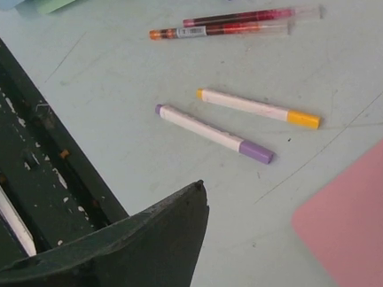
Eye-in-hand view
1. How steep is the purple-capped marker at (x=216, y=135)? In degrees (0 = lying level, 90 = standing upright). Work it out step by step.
Ends: right (x=272, y=160); left (x=155, y=108)
Axis, left to right (right, down, forward): x=0.83, y=0.40, z=-0.39
Up: x=-0.32, y=-0.27, z=-0.91
Result: 1 deg
